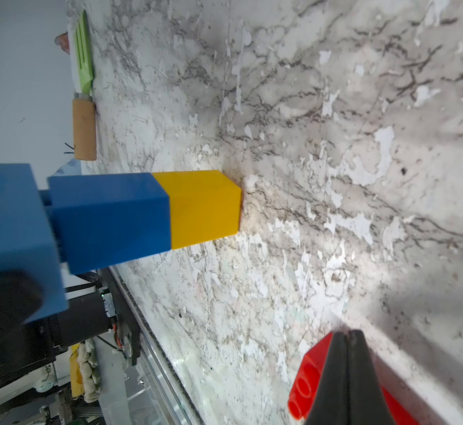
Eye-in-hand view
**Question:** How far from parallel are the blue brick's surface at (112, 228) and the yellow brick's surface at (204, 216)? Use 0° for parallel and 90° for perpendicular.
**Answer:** 4°

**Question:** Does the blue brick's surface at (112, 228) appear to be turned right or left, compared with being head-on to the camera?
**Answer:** Right

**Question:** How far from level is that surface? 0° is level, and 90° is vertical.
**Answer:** 89°

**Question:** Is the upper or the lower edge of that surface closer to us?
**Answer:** The upper edge

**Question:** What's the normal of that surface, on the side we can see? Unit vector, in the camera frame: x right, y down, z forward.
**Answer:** x=0.48, y=0.41, z=-0.78

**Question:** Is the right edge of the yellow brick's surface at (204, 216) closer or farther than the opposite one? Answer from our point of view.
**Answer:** Farther

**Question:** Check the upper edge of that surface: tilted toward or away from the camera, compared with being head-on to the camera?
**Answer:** Toward the camera

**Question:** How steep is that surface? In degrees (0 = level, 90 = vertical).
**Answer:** 88°

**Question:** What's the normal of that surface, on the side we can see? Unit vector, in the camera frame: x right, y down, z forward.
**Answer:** x=0.53, y=0.41, z=-0.75

